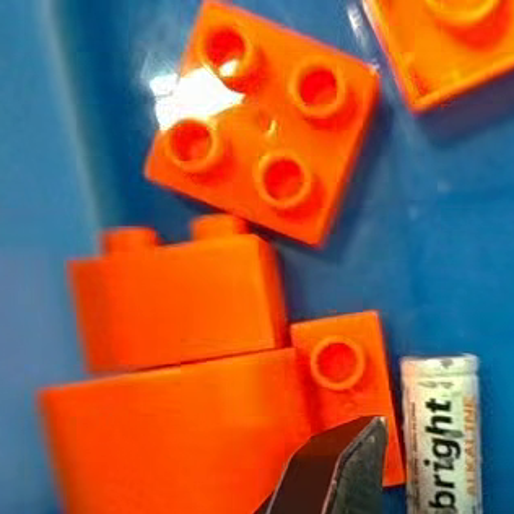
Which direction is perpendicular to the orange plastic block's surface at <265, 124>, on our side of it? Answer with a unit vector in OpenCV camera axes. x=-0.07, y=-0.03, z=-1.00
